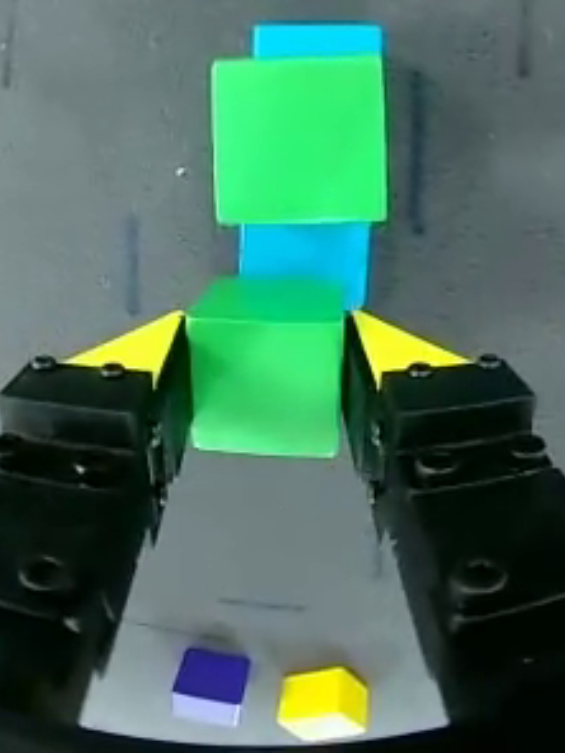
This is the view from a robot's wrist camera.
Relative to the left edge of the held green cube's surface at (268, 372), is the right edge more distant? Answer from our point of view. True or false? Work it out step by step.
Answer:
Normal (right, down, forward): x=-0.14, y=0.40, z=-0.90
Result: False
